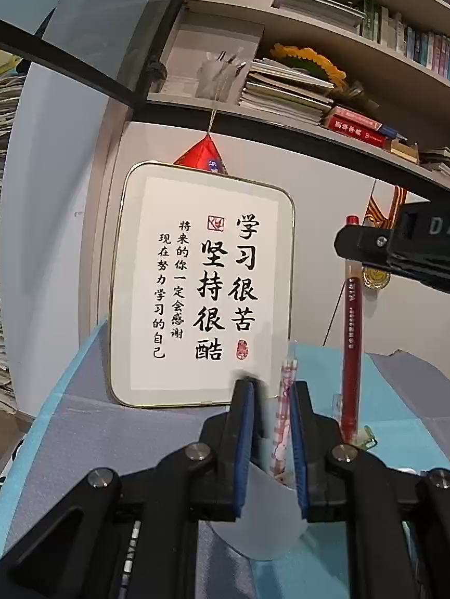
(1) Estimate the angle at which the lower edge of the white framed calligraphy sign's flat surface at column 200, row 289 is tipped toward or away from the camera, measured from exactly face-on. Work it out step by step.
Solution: Normal (right, down, forward): [0.35, -0.03, -0.94]
Result: toward the camera by 4 degrees
